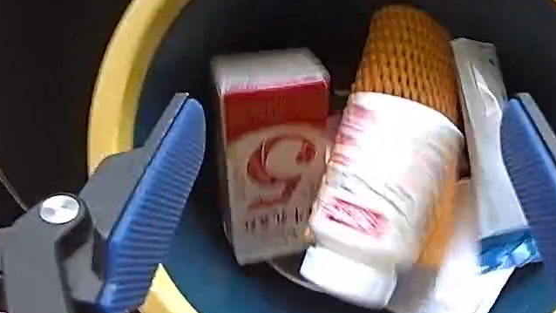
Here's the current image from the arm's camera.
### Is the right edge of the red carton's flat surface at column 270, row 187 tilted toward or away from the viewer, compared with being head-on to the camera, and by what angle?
Away by 17°

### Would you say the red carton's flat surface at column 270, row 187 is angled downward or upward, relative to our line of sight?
Down

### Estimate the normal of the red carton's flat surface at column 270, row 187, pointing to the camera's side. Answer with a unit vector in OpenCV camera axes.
[0.27, 0.38, -0.88]

